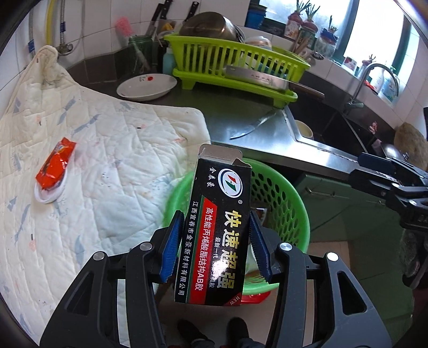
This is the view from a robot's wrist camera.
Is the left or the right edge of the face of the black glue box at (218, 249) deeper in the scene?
The right edge.
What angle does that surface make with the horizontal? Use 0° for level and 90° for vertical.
12°.
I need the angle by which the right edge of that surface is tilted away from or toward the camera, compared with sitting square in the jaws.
14° away from the camera.
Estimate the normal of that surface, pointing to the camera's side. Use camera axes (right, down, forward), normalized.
x=0.25, y=-0.41, z=-0.88
